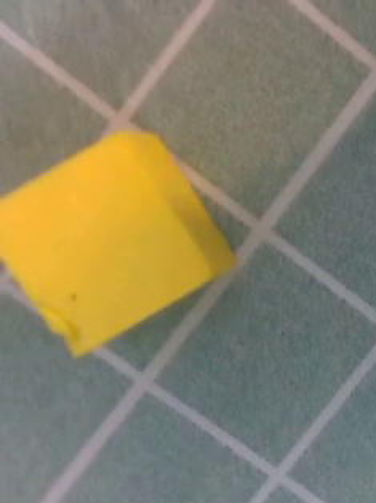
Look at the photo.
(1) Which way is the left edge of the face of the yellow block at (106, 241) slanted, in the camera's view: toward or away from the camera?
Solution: Away from the camera.
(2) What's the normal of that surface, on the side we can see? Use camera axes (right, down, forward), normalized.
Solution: [-0.20, 0.06, -0.98]
